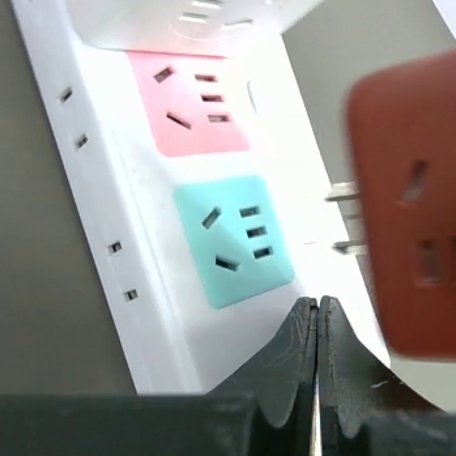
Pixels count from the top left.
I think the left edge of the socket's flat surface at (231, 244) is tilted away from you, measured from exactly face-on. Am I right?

Nope

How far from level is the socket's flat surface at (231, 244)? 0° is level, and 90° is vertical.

0°

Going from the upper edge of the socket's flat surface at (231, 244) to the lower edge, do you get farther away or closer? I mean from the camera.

Closer

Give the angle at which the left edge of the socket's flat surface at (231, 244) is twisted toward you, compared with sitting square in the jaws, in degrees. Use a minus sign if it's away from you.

46

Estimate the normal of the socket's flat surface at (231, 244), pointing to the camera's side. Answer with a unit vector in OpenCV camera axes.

(0.58, -0.27, -0.77)

